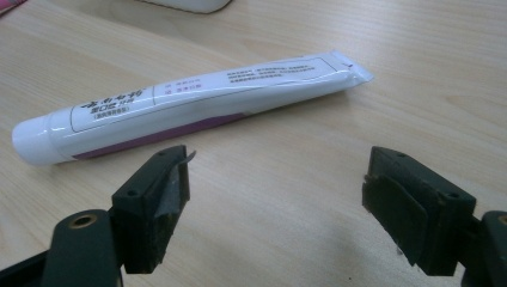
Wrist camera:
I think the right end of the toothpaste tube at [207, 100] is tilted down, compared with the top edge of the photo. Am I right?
No
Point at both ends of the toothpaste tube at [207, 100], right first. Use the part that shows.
[370, 63] and [13, 146]
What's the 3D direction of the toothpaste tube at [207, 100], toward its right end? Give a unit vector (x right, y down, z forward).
[0.96, -0.24, 0.11]
